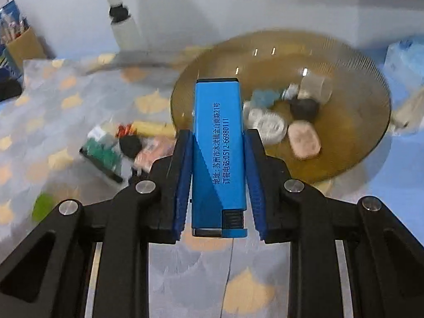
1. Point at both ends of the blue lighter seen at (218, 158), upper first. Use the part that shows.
(220, 78) and (216, 237)
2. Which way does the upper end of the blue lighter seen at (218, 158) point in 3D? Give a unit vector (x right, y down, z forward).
x=0.03, y=-0.96, z=0.28
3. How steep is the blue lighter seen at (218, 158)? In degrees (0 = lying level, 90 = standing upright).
18°
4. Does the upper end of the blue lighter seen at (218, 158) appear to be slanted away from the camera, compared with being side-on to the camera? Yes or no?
yes
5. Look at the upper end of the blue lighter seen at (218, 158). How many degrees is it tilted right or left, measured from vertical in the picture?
right by 1°
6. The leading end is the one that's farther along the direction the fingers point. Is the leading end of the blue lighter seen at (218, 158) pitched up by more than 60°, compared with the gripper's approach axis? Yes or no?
no
